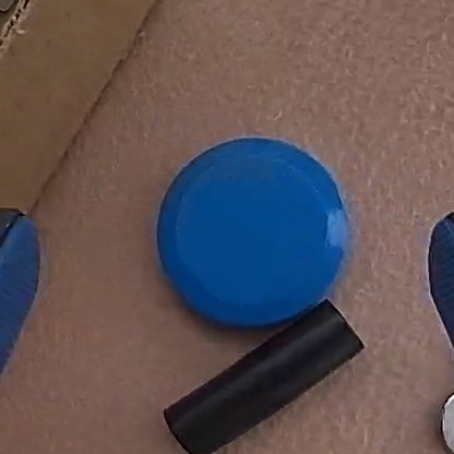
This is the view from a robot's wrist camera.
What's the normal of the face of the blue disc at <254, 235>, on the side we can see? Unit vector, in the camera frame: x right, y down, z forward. [-0.15, -0.16, -0.98]
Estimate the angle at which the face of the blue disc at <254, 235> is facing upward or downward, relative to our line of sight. Up by 9 degrees.
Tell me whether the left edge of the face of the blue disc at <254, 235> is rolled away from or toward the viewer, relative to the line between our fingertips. Away.
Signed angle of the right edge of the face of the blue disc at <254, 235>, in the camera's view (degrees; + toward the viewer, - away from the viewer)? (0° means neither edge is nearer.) 7
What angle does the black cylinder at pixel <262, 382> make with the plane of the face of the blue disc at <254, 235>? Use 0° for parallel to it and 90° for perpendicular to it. 1 degree.
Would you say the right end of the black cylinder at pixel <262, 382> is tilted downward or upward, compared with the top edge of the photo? Up.
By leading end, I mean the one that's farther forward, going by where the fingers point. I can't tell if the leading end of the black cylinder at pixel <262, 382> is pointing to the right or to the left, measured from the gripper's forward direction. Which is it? Right.
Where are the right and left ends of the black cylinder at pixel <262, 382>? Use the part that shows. <346, 320> and <175, 441>
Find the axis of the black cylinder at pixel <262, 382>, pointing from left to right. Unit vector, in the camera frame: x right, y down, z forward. [0.80, -0.60, -0.04]
